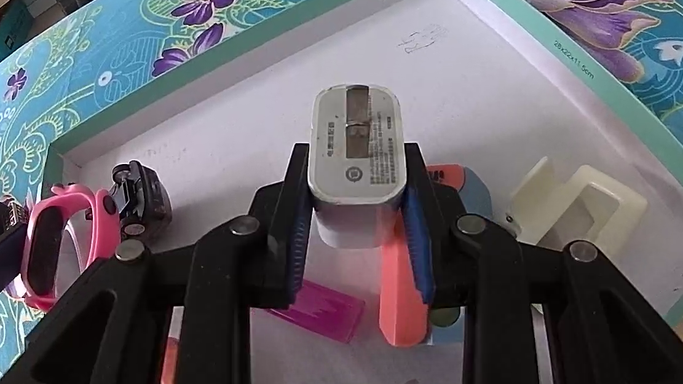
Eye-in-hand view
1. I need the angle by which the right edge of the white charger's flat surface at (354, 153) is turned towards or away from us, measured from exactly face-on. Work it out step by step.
Normal (right, down, forward): x=-0.03, y=-0.38, z=-0.93
Result: 0°
